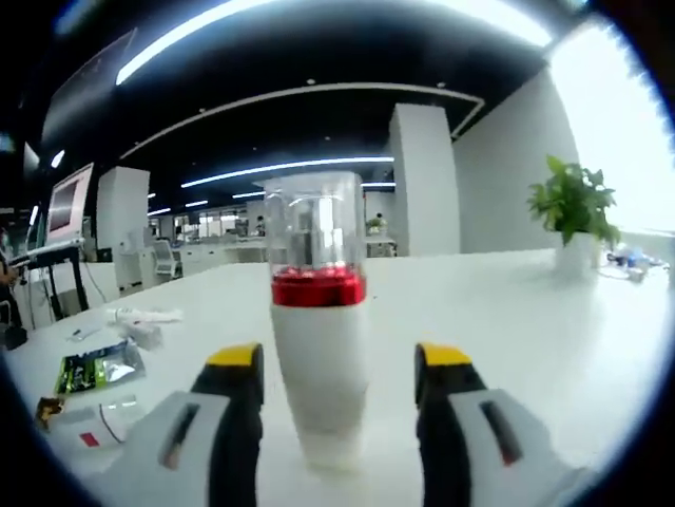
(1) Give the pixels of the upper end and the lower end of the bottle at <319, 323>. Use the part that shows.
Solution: <311, 173> and <334, 469>
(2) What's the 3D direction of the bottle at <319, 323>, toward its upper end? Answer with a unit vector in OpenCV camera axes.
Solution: x=-0.05, y=-1.00, z=-0.02
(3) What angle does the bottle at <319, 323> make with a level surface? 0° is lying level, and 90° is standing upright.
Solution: 85 deg
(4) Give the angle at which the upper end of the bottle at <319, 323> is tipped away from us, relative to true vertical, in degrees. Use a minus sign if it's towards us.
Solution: 5
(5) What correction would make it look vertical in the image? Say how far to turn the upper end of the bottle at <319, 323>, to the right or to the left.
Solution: Turn it 4 deg right
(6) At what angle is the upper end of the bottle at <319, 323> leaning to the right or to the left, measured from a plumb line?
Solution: 0 deg
